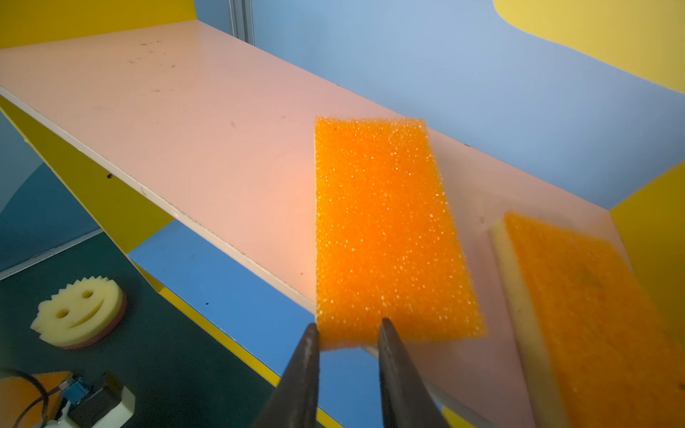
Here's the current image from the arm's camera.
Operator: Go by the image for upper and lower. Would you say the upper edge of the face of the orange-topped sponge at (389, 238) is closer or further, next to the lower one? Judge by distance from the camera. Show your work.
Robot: Normal (right, down, forward): [0.09, -0.52, -0.85]
Result: further
